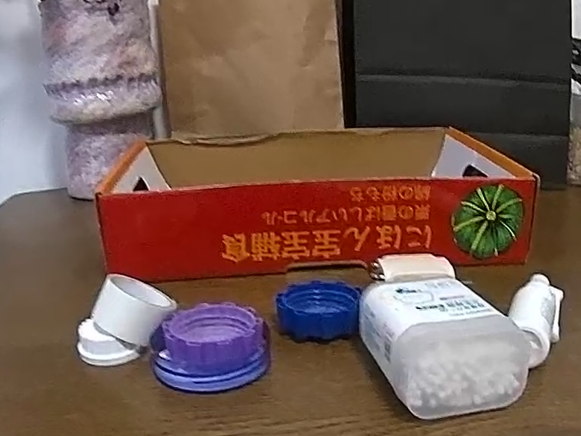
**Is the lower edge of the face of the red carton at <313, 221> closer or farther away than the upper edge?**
farther away

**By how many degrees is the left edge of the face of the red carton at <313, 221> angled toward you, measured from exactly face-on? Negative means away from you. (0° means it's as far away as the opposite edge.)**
7

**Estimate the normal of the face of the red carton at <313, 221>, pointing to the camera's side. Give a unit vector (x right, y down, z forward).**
[0.08, 0.33, -0.94]

